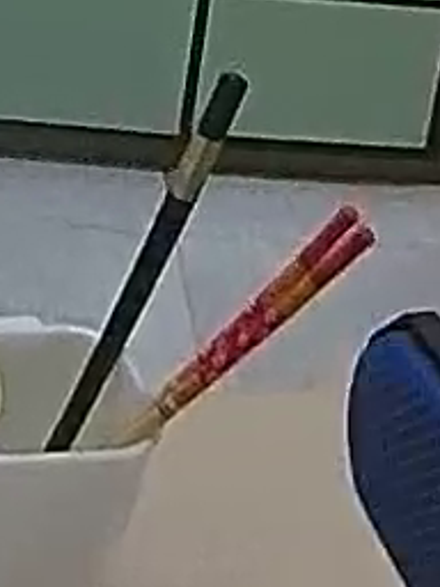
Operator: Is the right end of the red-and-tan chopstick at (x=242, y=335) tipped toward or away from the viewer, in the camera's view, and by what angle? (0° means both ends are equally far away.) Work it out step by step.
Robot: Ends: right (x=363, y=219); left (x=117, y=446)
Axis, left to right (right, down, forward): (0.62, -0.59, -0.52)
Result: Toward by 33 degrees
